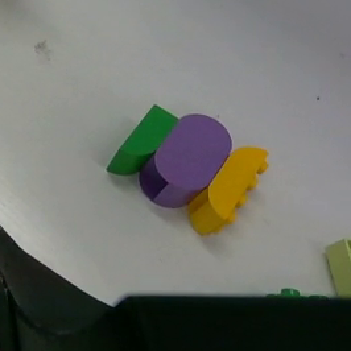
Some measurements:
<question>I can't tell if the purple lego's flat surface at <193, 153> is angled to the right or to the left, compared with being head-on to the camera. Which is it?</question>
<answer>Right</answer>
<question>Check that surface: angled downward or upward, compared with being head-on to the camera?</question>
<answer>Up</answer>
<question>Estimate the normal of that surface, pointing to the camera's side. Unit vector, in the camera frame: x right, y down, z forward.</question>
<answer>(0.37, -0.43, -0.82)</answer>
